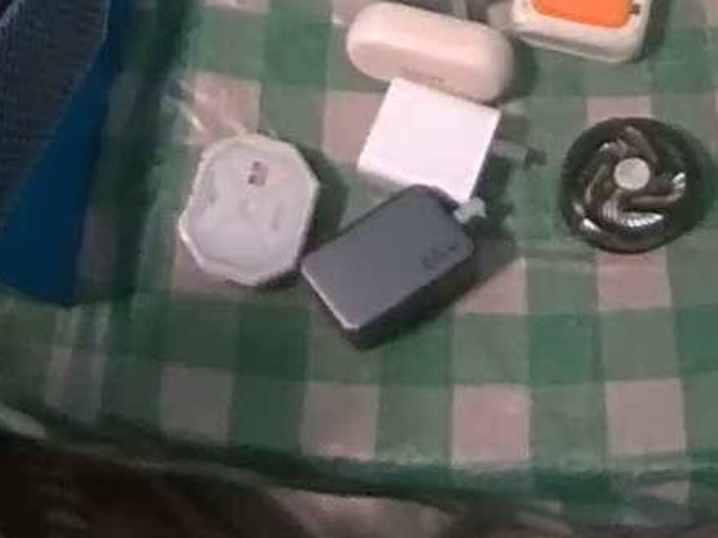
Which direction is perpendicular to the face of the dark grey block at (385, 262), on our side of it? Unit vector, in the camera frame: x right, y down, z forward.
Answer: (-0.10, -0.27, -0.96)
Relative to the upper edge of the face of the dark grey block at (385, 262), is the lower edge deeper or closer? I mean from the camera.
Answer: closer
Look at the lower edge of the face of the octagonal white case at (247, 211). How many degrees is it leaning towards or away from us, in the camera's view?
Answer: towards by 14°
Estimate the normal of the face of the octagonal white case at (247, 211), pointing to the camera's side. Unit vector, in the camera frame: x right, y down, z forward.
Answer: (0.03, -0.19, -0.98)
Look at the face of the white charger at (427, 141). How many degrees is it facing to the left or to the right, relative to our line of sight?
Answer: left by 1°
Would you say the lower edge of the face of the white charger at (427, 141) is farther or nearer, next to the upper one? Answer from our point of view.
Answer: nearer
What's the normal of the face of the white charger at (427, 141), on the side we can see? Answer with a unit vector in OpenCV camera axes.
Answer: (-0.07, -0.17, -0.98)
